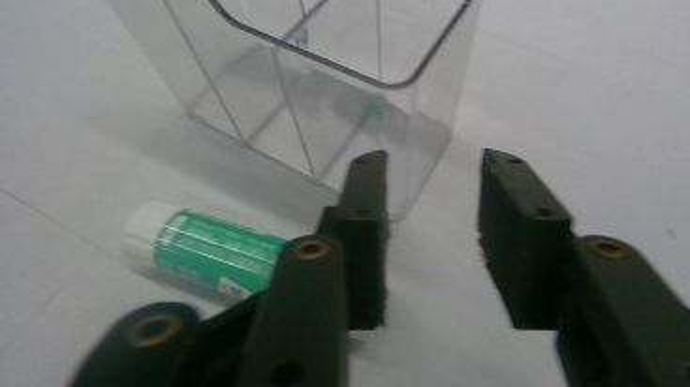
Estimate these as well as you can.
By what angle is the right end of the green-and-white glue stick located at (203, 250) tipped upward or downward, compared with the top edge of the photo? Down by 20 degrees.
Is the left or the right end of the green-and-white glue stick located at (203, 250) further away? Left.
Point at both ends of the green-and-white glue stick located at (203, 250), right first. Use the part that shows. (271, 275) and (127, 223)
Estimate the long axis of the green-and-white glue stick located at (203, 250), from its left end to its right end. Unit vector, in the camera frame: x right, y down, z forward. (0.92, 0.30, -0.25)
